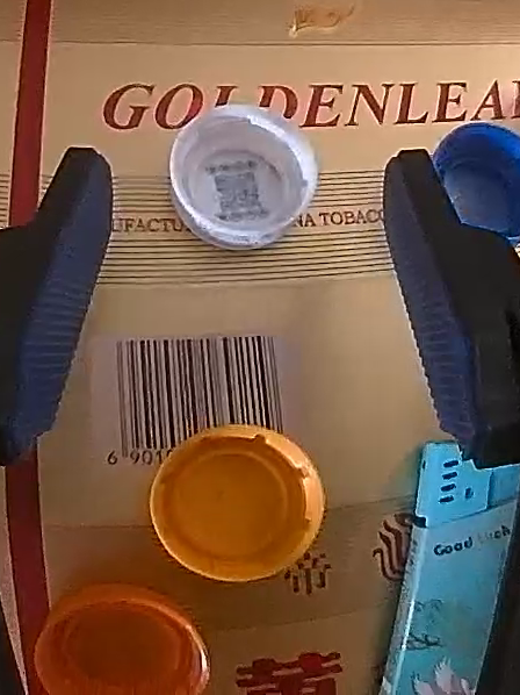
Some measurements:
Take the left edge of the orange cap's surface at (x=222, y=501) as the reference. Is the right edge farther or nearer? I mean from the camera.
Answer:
farther
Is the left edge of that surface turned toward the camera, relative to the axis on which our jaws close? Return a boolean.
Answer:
true
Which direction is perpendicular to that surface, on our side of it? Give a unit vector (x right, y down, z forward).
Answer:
(0.33, -0.03, -0.94)
